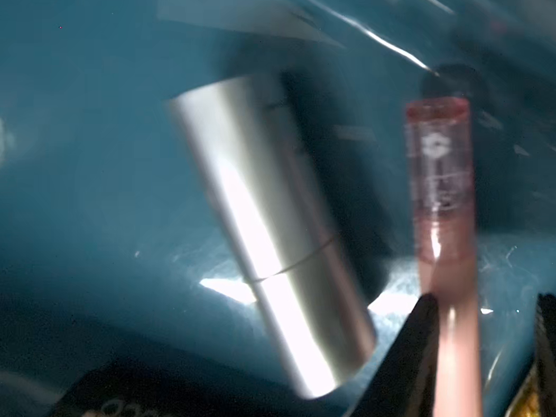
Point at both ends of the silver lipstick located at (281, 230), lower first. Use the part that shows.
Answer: (342, 384) and (222, 80)
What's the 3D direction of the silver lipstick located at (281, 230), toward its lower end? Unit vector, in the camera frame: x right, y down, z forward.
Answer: [0.38, 0.89, 0.24]
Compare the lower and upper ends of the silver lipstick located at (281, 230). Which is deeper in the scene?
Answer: Lower
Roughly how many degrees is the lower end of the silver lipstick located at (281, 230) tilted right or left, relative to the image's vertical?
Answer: Right by 22°
